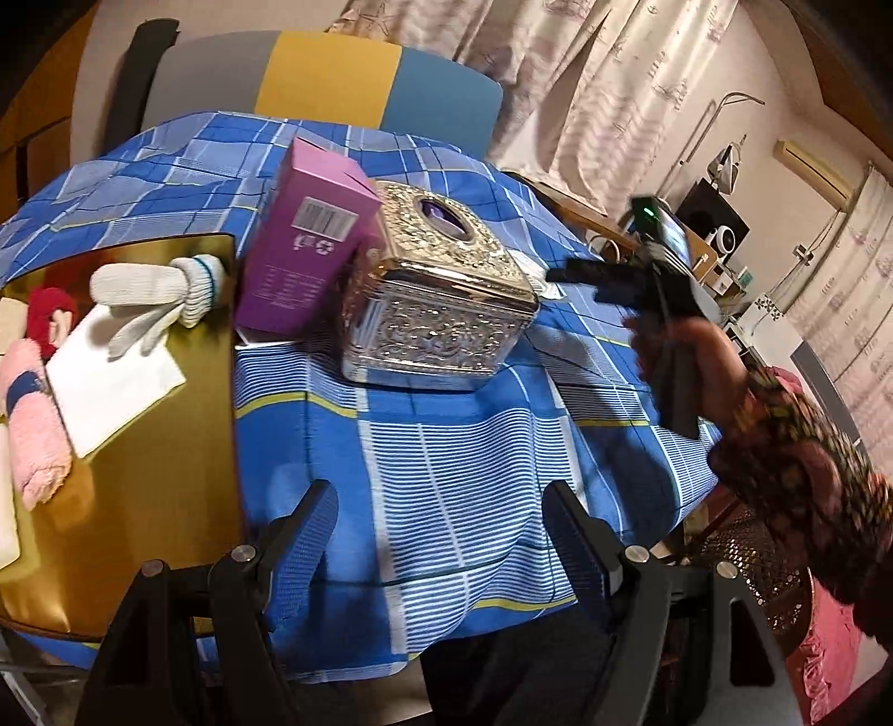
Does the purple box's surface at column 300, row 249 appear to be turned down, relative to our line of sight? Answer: yes
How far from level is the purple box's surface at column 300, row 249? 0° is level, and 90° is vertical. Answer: 87 degrees
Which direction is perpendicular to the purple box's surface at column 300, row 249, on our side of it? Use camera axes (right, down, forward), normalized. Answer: (0.35, 0.73, -0.59)
